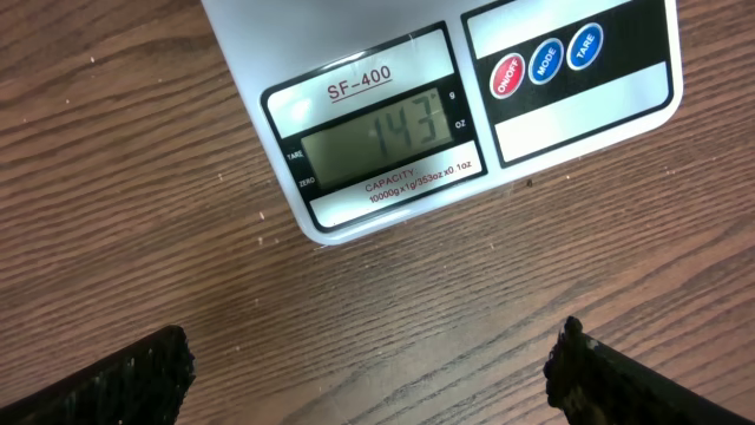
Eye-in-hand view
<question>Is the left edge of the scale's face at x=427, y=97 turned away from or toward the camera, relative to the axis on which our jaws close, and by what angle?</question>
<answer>toward by 4°</answer>
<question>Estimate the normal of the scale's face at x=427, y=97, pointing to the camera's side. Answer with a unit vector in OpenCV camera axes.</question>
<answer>x=0.06, y=0.28, z=-0.96</answer>
